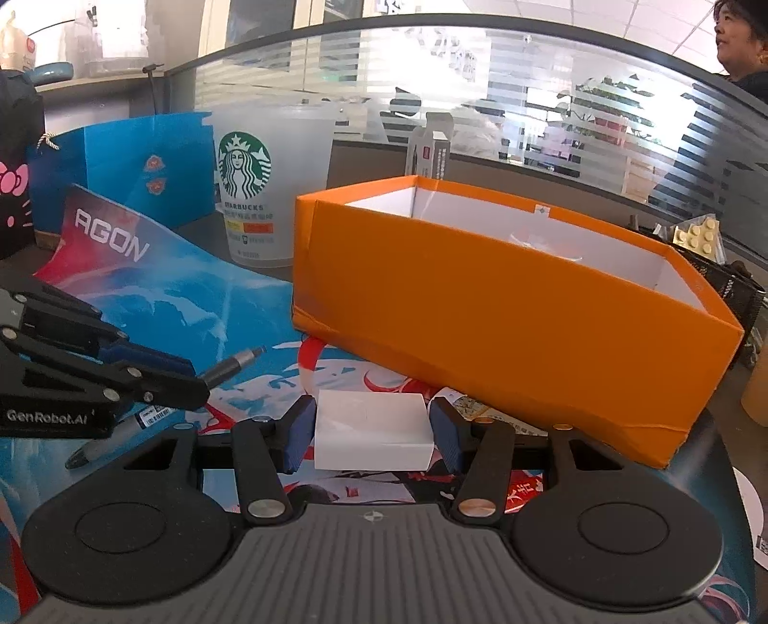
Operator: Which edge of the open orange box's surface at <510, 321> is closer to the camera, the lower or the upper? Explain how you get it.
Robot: Normal (right, down, forward): [-0.49, 0.35, -0.80]
Result: upper
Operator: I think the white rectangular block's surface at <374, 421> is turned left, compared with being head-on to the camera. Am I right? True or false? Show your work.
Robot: Normal (right, down, forward): [0.19, -0.87, -0.45]
Result: false
